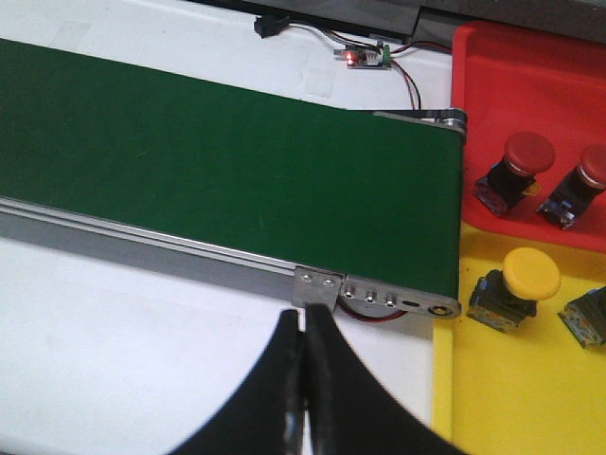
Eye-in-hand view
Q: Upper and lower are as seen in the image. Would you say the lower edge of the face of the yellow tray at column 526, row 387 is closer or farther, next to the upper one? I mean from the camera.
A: closer
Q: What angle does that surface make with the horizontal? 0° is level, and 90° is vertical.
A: 0°
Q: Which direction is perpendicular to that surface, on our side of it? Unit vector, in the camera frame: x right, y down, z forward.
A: [0.05, -0.50, -0.86]
